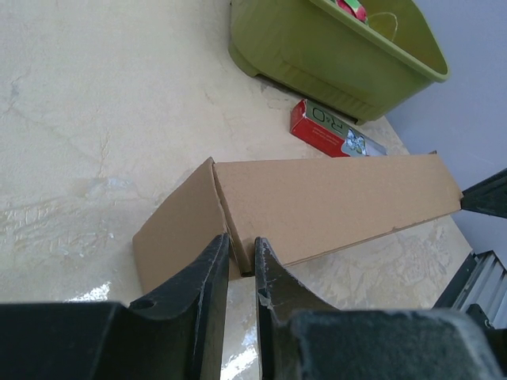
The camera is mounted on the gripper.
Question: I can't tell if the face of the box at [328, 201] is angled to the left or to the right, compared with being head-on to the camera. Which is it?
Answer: to the right

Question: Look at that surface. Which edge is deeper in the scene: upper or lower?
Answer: the upper edge

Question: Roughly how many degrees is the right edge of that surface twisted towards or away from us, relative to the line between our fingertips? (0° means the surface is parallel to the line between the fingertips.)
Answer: away from us by 29°

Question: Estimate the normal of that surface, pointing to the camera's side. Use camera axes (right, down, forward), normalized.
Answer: x=0.49, y=-0.43, z=-0.76

